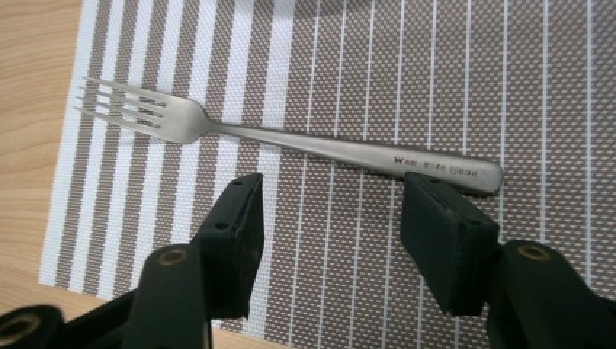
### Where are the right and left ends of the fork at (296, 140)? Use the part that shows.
(502, 179) and (77, 100)

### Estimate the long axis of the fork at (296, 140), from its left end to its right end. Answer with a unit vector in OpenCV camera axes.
(0.92, 0.20, -0.34)

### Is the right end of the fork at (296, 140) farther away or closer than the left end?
closer

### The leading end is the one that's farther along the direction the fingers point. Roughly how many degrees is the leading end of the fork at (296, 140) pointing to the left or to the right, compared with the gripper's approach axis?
67° left

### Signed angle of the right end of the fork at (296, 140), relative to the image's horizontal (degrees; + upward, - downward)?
-11

